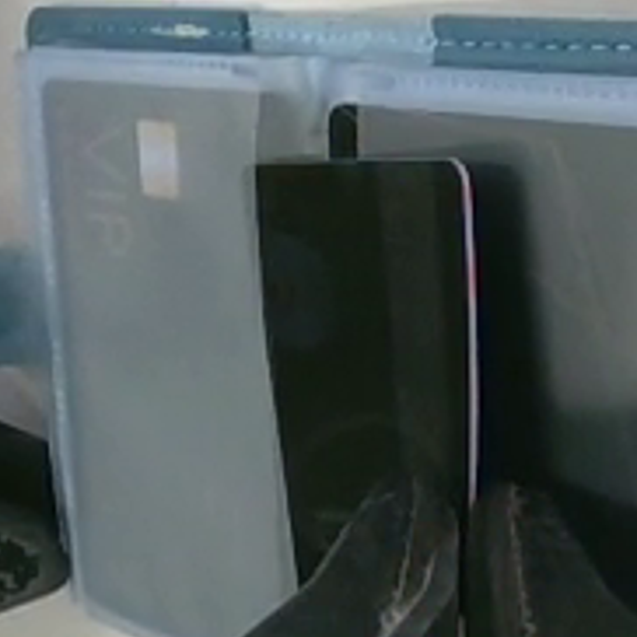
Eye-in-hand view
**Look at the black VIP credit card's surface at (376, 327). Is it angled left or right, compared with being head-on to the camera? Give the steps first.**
Normal (right, down, forward): [-0.74, 0.17, -0.65]
Result: Left

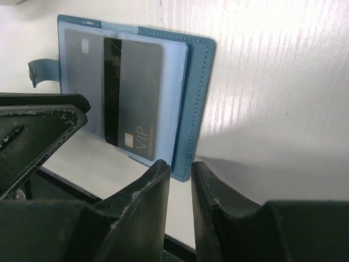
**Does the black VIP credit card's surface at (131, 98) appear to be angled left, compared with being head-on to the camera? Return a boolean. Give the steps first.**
Normal (right, down, forward): [-0.53, 0.24, -0.81]
Result: True

